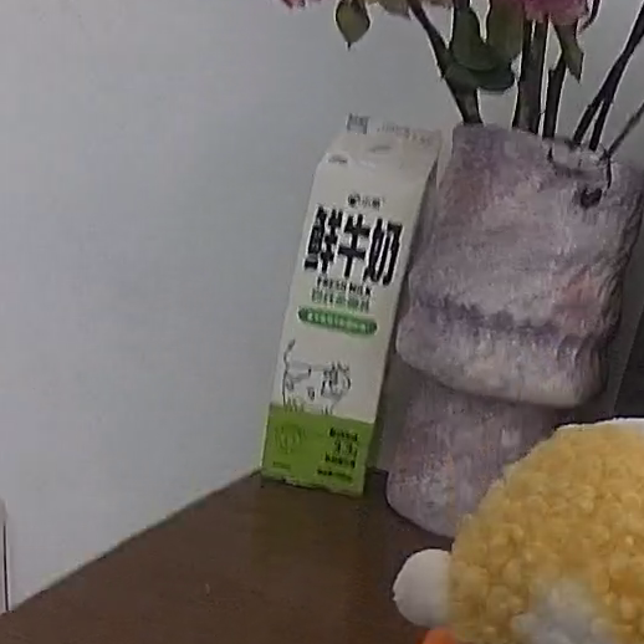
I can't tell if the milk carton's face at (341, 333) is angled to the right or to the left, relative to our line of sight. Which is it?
left
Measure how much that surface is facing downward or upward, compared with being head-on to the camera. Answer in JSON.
{"direction": "down", "degrees": 7}
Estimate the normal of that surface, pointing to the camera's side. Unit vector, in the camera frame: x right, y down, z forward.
[-0.23, 0.11, -0.97]
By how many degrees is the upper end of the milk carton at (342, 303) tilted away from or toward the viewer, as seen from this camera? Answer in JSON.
{"direction": "toward", "degrees": 8}
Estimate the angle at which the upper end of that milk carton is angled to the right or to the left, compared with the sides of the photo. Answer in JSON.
{"direction": "right", "degrees": 12}
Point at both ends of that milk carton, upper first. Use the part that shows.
(386, 121) and (310, 487)
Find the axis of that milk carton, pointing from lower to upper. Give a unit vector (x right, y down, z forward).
[0.18, -0.97, -0.16]
